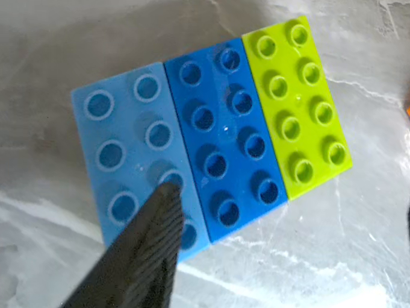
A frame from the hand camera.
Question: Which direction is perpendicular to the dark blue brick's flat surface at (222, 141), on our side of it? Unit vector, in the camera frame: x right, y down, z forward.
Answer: [0.20, 0.06, -0.98]

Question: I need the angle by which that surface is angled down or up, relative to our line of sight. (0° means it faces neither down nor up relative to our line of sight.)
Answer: 2° down

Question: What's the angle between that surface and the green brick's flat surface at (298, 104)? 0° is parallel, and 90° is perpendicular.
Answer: 0°

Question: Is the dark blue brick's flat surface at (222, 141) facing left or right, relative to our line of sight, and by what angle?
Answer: 14° right

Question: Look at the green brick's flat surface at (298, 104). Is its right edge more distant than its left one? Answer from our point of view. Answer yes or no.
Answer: yes

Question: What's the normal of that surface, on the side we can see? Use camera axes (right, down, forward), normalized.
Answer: [0.20, 0.07, -0.98]

